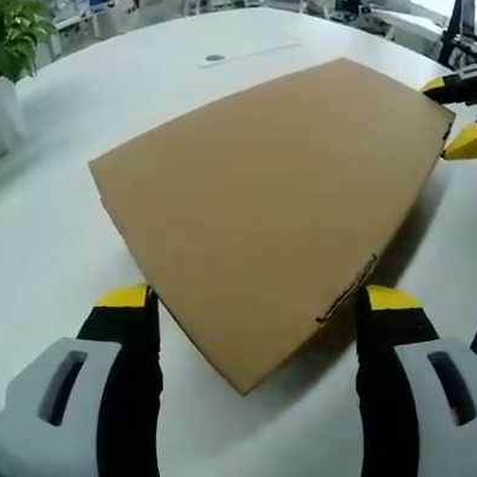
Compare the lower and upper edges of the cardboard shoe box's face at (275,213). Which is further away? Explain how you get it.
Normal (right, down, forward): [-0.01, -0.49, -0.87]
Result: Upper.
